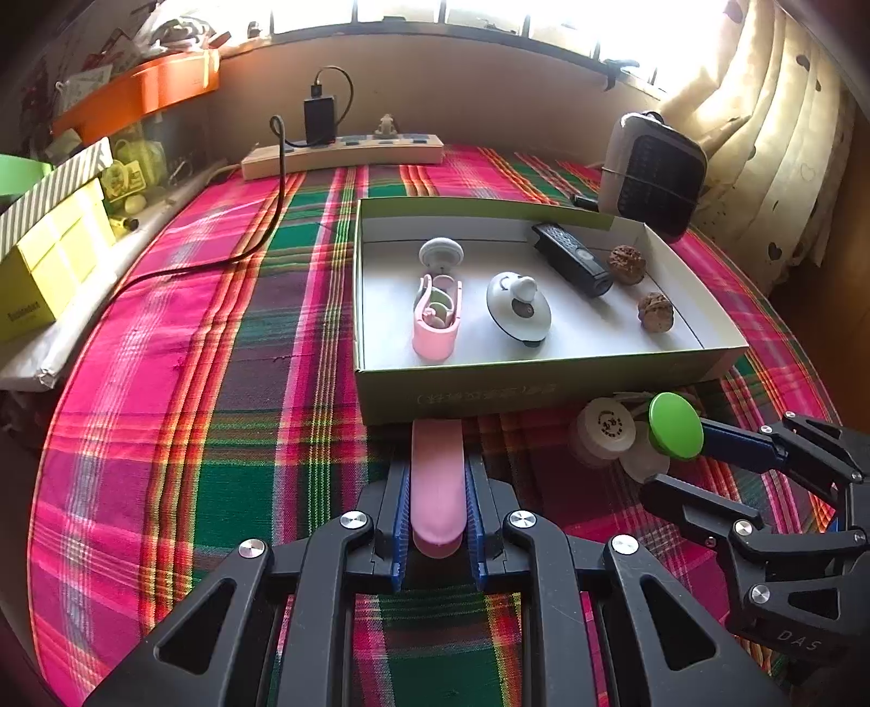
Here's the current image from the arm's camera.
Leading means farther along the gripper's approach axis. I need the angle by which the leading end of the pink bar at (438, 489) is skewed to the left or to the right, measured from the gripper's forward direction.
0°

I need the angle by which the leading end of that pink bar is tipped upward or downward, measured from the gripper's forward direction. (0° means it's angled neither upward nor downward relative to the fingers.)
up by 28°

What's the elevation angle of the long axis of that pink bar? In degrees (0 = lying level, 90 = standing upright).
8°

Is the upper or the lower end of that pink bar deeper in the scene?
upper

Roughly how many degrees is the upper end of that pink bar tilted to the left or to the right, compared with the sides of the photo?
left by 1°

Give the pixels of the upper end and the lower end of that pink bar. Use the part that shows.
(437, 419) and (439, 558)

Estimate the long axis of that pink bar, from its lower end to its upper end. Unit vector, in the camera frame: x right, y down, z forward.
(-0.01, -0.65, 0.76)

